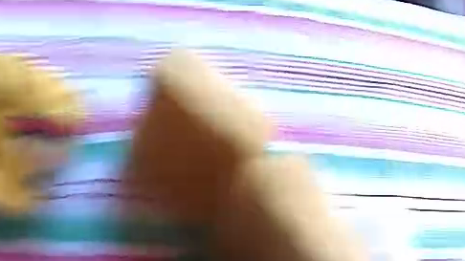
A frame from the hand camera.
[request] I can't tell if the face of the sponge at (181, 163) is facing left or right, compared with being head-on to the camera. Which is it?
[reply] left
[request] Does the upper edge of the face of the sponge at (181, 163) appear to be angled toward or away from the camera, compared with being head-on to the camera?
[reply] toward
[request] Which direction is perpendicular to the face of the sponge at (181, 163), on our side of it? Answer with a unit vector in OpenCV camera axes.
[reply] x=-0.54, y=0.32, z=-0.78
